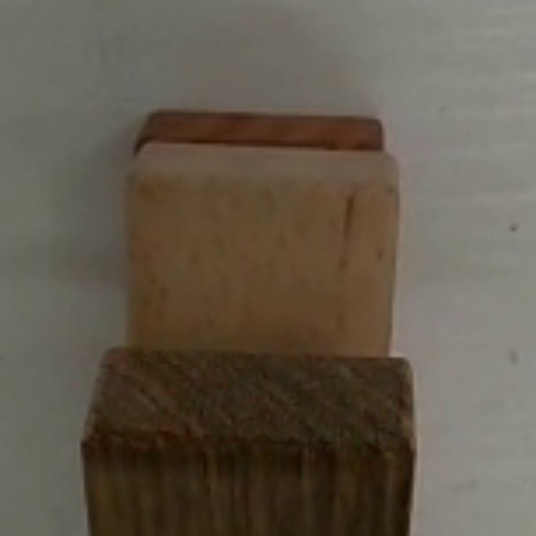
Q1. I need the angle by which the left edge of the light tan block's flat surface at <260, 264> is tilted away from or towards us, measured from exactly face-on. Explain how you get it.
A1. Normal (right, down, forward): x=-0.04, y=0.17, z=-0.98
Result: away by 3 deg

